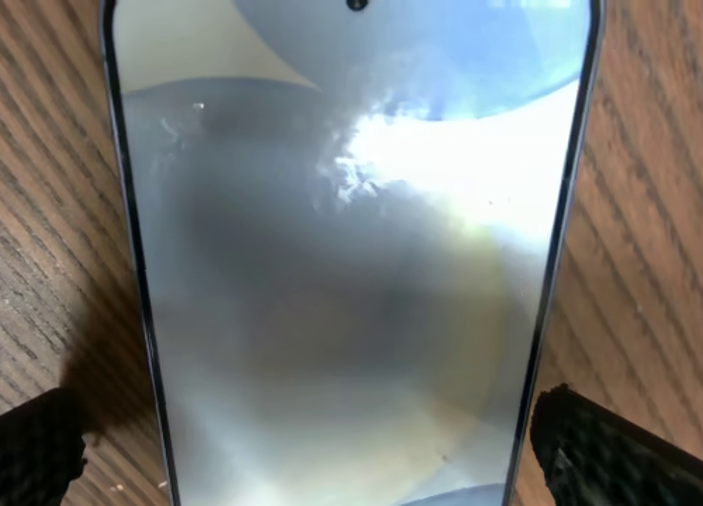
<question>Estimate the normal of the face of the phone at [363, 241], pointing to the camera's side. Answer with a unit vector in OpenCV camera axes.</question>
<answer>[0.18, 0.33, -0.93]</answer>
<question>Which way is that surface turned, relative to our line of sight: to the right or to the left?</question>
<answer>right</answer>
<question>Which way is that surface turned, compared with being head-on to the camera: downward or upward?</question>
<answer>down</answer>
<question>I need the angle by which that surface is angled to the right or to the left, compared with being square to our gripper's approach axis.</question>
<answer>4 degrees right</answer>
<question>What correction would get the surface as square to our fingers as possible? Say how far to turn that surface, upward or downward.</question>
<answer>turn it 7 degrees down</answer>
